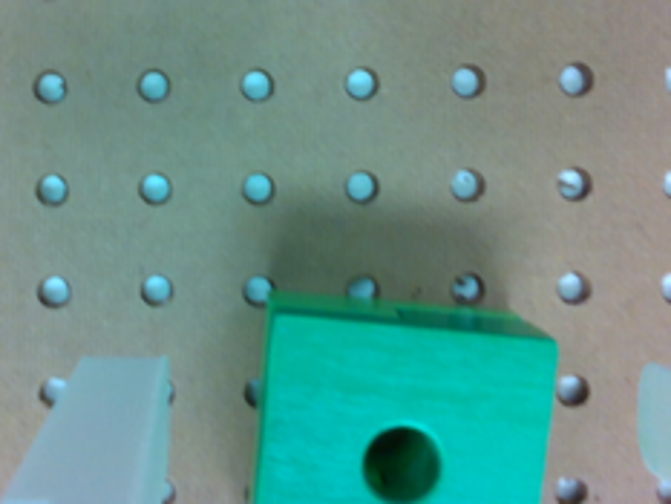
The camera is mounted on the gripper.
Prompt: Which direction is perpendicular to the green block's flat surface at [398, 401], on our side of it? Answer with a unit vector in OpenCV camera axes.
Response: [0.12, 0.16, -0.98]

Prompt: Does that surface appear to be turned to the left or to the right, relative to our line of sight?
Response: Right

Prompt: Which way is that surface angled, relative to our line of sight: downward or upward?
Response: Down

